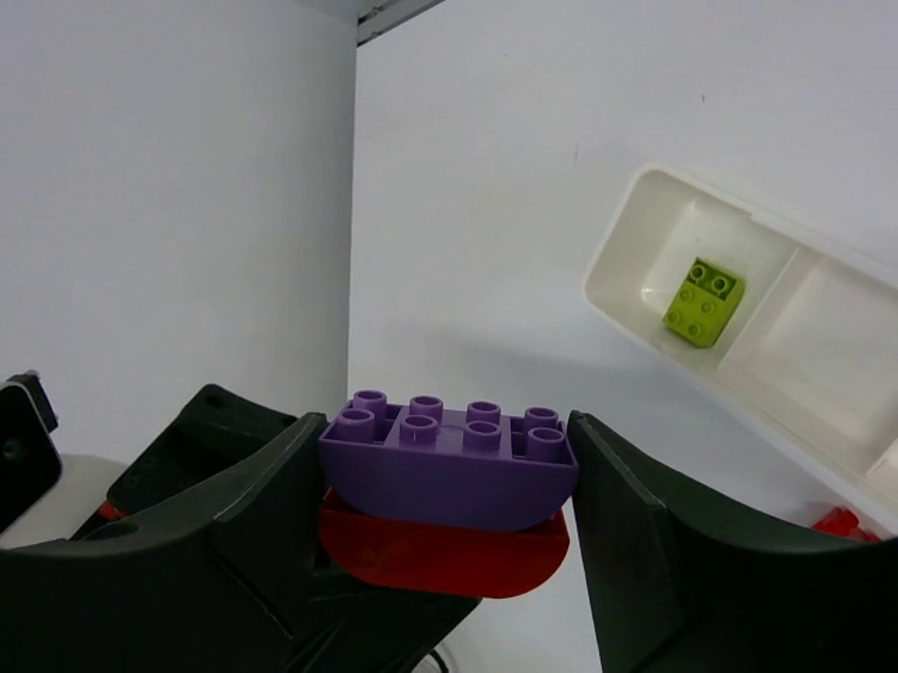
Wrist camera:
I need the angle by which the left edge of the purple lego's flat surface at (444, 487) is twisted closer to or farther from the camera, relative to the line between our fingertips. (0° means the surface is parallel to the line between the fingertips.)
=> Farther from the camera by 4 deg.
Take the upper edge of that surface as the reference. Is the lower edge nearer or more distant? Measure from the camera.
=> More distant.
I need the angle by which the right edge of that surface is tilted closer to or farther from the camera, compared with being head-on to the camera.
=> Closer to the camera by 5 deg.
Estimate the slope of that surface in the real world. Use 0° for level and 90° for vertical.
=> 46 deg.
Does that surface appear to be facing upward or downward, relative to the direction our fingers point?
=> Upward.
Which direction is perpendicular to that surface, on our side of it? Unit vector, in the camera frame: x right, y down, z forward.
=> (-0.07, 0.24, -0.97)
